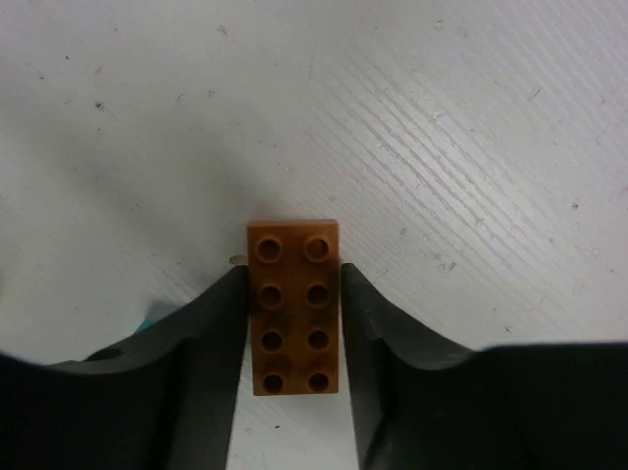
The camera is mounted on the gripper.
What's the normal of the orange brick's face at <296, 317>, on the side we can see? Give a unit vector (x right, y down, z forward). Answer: (0.05, 0.14, -0.99)
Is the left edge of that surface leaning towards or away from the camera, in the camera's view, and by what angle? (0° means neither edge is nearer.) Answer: 1 deg towards
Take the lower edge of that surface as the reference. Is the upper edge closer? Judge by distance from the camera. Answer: yes
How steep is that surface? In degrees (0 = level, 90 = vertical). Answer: 4 deg
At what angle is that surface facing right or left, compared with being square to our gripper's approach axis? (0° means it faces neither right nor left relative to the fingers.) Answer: 4 deg right
